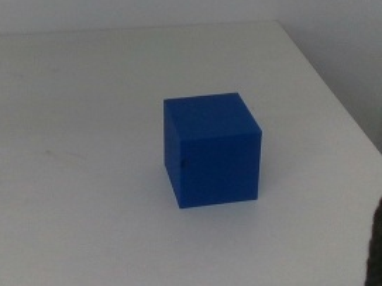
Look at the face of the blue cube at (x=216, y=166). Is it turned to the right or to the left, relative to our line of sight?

Right.

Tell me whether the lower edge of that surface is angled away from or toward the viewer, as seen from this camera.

Away.

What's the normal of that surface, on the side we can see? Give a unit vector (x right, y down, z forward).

[0.22, 0.55, -0.81]

